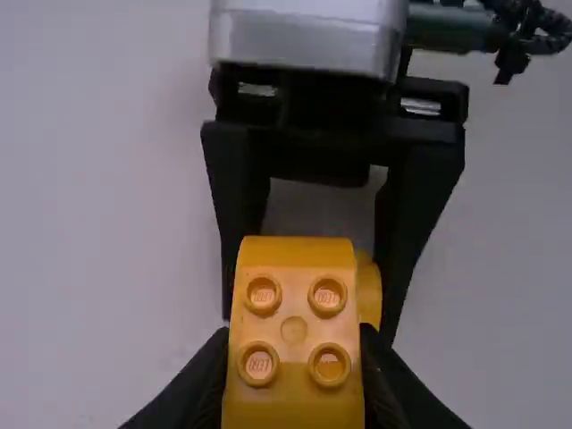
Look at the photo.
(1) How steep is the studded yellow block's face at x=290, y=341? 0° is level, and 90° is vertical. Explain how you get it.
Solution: Normal (right, down, forward): x=-0.01, y=-0.44, z=-0.90
Up: x=0.01, y=-0.56, z=-0.83
Result: 8 degrees
